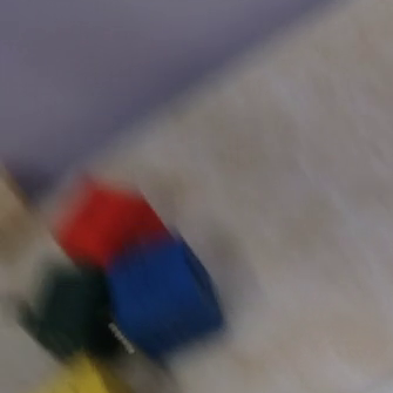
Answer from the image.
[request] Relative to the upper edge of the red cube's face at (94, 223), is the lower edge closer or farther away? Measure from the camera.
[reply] closer
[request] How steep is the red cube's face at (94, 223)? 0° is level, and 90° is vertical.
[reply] 1 degree
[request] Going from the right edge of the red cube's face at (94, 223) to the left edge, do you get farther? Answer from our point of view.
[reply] yep
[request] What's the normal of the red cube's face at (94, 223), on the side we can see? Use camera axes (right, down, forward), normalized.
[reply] [-0.38, -0.60, -0.70]
